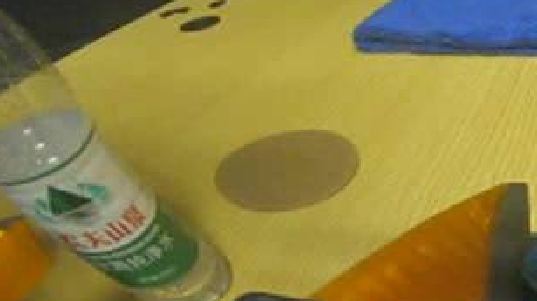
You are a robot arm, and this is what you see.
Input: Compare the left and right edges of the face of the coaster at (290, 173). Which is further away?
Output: left
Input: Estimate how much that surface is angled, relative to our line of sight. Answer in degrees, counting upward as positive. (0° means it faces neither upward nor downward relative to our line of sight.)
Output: 51
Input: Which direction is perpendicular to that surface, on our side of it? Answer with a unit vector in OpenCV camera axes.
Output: [-0.34, -0.76, -0.55]
